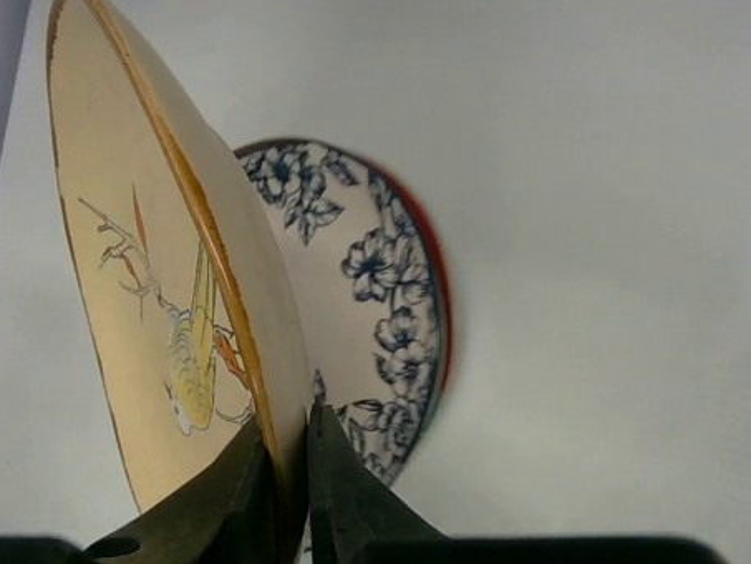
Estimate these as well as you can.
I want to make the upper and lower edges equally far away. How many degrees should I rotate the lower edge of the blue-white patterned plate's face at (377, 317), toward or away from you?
turn it away from me by 6 degrees
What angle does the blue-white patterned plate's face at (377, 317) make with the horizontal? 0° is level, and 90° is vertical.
2 degrees
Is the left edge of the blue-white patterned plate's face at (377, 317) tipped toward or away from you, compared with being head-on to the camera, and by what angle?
away by 31 degrees
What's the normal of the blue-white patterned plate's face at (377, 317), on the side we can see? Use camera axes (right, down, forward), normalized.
(-0.52, -0.13, -0.84)
